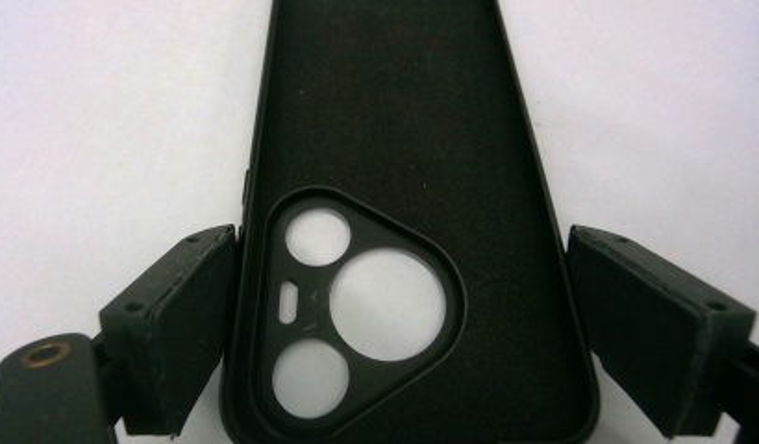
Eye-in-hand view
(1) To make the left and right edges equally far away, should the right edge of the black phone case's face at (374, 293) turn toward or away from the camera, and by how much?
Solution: turn it toward the camera by 2 deg
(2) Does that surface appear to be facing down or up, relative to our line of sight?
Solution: up
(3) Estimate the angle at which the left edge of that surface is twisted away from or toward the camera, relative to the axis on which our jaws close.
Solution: 0 deg
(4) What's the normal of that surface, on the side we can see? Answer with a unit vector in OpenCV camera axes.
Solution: x=0.04, y=-0.40, z=-0.91
